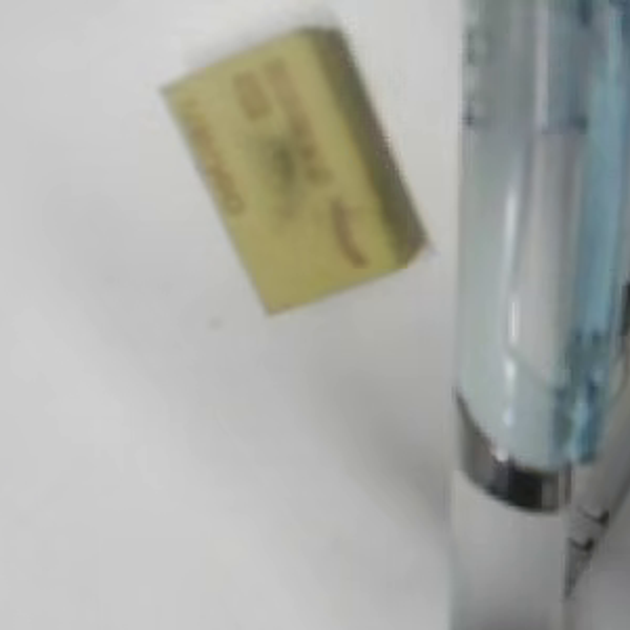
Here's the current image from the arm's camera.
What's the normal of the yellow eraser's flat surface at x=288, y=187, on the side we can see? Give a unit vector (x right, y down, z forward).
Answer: x=-0.26, y=0.30, z=-0.92
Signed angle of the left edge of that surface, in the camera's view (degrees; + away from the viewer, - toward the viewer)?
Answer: 16
